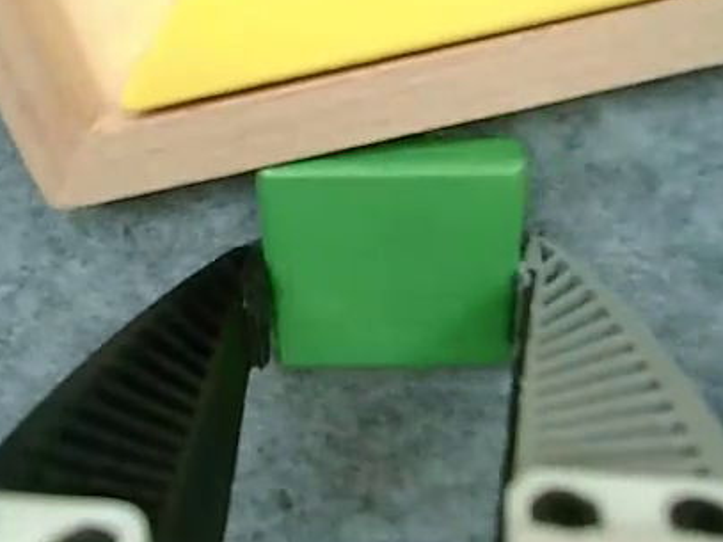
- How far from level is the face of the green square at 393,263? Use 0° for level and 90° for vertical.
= 2 deg
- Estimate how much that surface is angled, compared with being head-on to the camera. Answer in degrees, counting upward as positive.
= -37
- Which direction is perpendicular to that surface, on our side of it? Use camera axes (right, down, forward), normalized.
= (-0.02, 0.61, -0.79)
